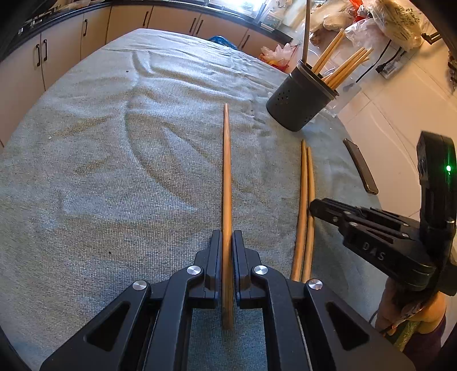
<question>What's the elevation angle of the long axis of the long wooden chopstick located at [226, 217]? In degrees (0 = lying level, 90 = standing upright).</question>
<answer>2°</answer>
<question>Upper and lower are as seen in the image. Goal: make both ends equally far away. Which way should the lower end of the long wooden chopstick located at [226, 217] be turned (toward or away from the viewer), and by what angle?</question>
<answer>turn it 36° away from the viewer</answer>
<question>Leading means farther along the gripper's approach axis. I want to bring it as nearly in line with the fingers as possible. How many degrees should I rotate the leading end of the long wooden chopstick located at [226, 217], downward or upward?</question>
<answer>turn it 43° down</answer>
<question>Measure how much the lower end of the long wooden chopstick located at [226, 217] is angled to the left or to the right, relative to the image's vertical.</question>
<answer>0°</answer>
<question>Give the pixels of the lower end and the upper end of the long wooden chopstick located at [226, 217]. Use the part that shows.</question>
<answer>[227, 330] and [226, 103]</answer>
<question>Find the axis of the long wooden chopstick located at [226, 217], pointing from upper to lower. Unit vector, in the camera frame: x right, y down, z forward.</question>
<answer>(0.01, 0.84, -0.54)</answer>
